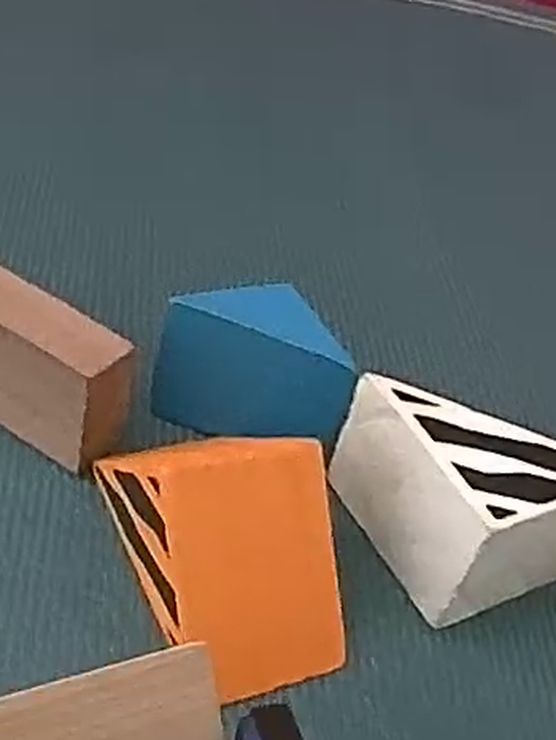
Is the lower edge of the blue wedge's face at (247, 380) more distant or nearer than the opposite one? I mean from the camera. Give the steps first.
Normal (right, down, forward): (-0.27, 0.53, -0.80)
Result: more distant

